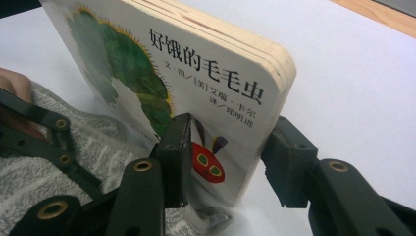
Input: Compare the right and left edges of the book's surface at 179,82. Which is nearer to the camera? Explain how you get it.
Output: Normal (right, down, forward): x=-0.62, y=0.56, z=-0.56
Result: right
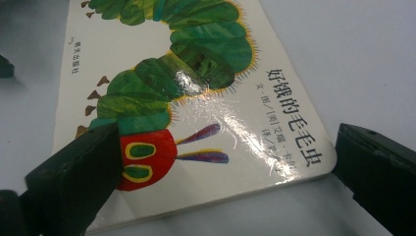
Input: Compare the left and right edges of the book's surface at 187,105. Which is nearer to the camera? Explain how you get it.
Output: Normal (right, down, forward): x=-0.08, y=-0.41, z=-0.91
Result: right
